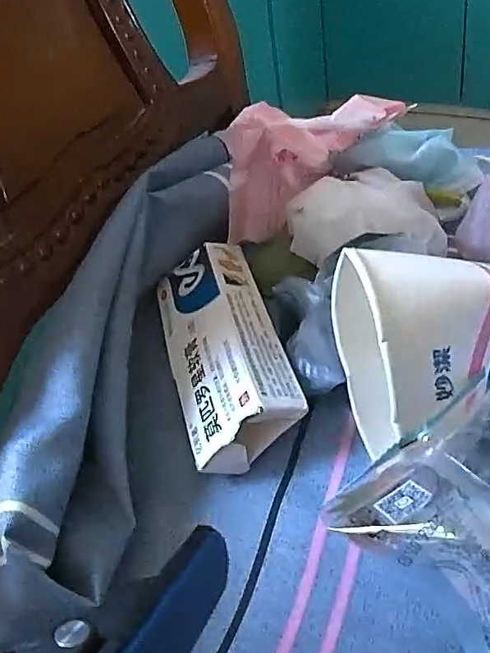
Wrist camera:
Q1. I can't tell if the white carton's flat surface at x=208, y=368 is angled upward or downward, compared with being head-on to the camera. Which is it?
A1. up

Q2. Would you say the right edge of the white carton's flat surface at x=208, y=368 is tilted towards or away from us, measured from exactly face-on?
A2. towards

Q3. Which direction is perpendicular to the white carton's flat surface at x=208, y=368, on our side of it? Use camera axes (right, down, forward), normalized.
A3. (-0.69, -0.47, -0.55)

